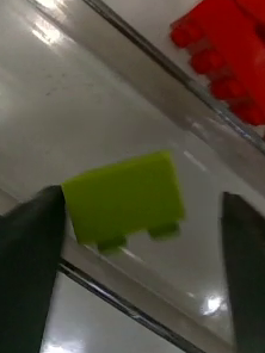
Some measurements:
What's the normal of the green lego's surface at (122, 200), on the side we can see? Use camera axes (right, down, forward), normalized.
x=0.01, y=0.12, z=-0.99

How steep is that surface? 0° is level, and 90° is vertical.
13°

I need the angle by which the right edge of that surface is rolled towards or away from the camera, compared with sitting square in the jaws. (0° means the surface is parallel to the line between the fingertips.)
4° away

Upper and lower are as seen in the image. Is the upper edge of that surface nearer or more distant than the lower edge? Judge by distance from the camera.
Nearer

